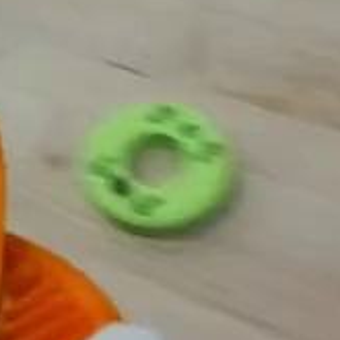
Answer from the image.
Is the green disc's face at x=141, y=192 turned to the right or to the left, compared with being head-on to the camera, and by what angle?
6° left
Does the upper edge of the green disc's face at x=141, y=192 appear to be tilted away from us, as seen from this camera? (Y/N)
Y
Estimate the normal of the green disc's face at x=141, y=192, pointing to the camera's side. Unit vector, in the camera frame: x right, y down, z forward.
[-0.07, -0.48, -0.87]
